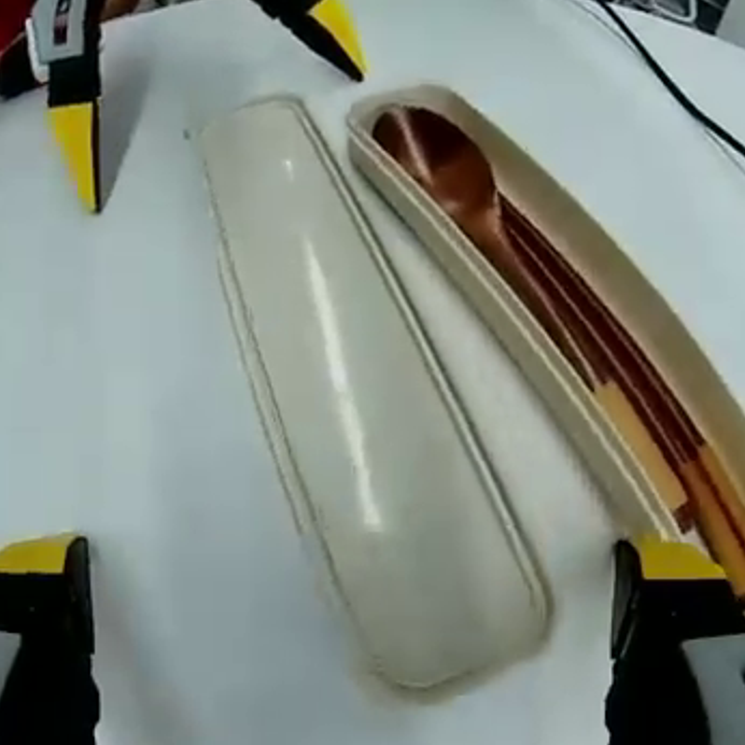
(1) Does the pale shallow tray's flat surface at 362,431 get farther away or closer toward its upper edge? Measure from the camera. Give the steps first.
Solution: Normal (right, down, forward): x=0.04, y=-0.40, z=-0.92
Result: farther away
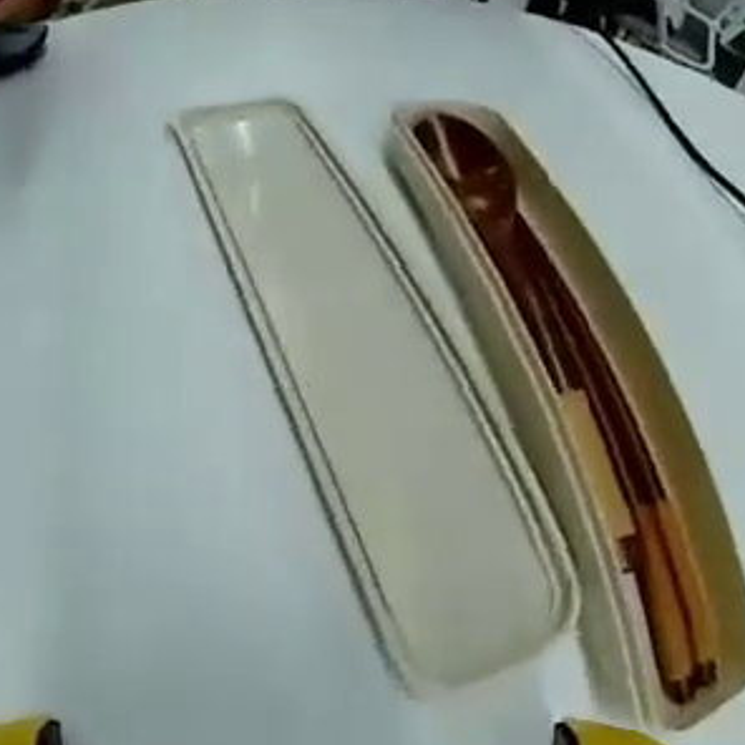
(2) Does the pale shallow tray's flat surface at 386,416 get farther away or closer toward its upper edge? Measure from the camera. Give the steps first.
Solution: Normal (right, down, forward): x=0.17, y=-0.51, z=-0.84
Result: farther away
